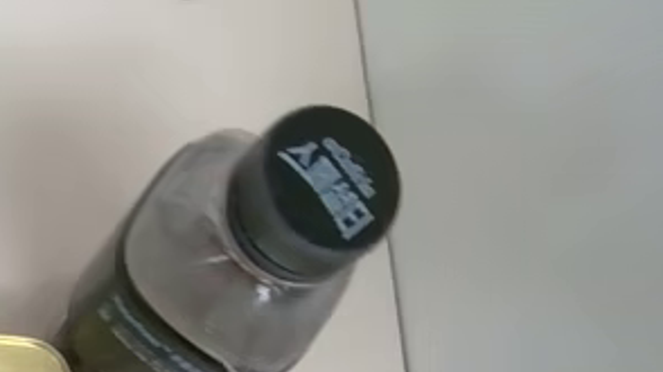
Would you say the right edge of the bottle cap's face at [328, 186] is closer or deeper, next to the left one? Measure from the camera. Deeper.
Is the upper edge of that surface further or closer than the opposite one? Further.
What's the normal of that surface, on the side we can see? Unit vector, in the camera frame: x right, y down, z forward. (0.48, -0.37, -0.79)
